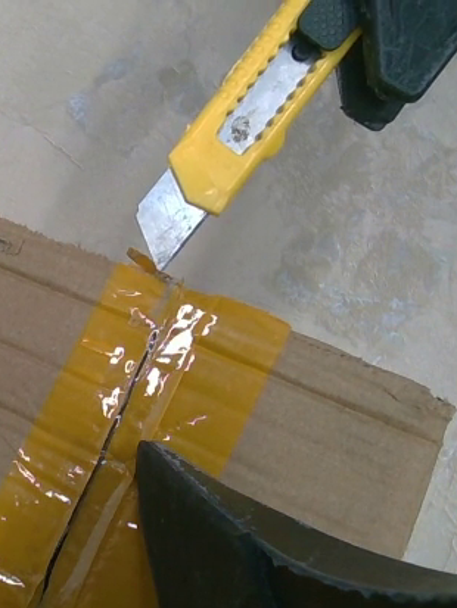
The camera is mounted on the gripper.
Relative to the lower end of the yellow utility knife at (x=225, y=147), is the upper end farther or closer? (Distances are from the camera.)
farther
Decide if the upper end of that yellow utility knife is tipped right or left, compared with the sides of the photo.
right
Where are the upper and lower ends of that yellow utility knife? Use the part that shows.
(x=329, y=12) and (x=141, y=256)
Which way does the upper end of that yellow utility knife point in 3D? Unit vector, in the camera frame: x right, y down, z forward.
[0.59, -0.79, 0.16]
